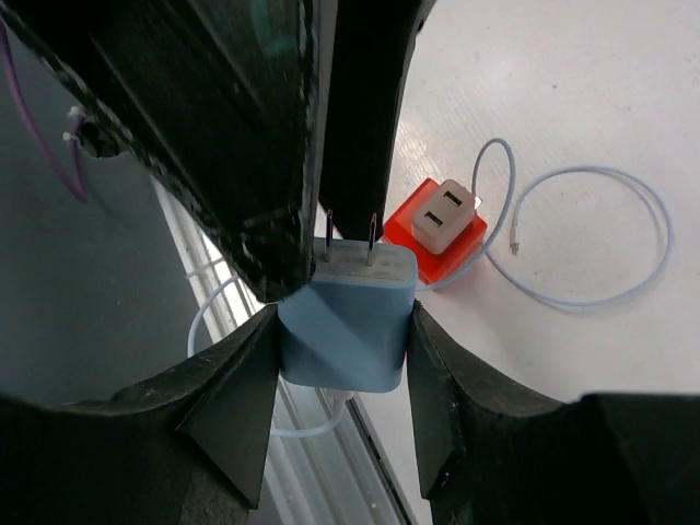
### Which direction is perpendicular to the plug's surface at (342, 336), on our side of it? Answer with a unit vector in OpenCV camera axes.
[-0.05, 0.43, -0.90]

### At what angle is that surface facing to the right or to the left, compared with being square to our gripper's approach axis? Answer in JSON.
{"direction": "left", "degrees": 1}

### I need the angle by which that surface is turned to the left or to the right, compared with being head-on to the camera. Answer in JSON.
{"direction": "left", "degrees": 4}

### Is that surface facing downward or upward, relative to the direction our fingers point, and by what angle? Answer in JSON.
{"direction": "up", "degrees": 25}

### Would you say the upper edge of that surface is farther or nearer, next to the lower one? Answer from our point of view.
Nearer.

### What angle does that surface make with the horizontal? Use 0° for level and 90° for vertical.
38 deg.

